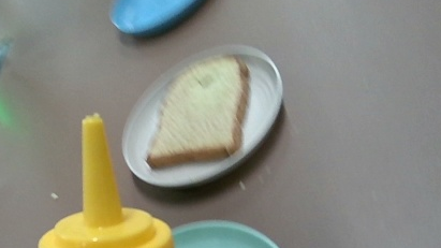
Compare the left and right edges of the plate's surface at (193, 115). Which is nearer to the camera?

right

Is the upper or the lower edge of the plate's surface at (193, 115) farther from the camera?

upper

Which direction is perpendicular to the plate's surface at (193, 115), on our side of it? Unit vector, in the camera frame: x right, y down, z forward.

[-0.41, -0.63, -0.65]

